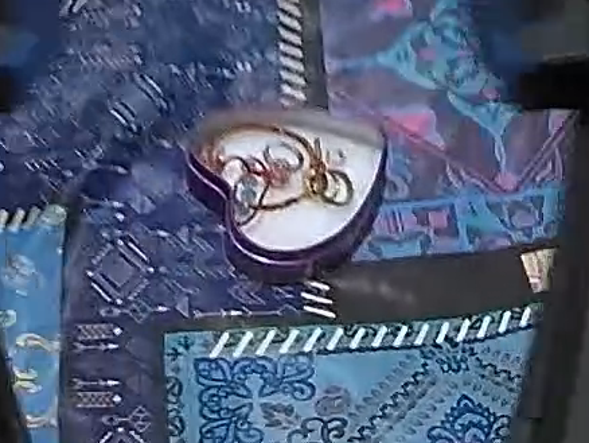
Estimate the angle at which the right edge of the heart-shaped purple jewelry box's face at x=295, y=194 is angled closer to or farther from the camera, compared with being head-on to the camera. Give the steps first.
Normal (right, down, forward): x=0.04, y=-0.52, z=-0.86
Result: farther by 3°
